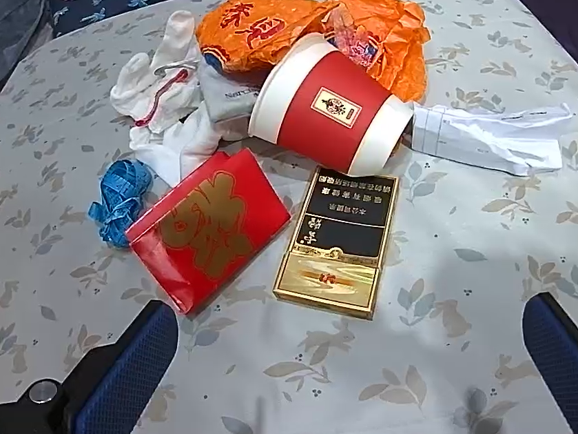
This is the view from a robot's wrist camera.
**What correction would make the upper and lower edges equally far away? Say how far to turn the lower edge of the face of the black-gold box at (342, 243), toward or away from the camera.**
turn it 30 deg away from the camera

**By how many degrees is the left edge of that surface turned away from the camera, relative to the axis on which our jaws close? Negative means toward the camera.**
3

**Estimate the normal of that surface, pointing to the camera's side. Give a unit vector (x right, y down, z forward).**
[-0.15, -0.55, -0.82]

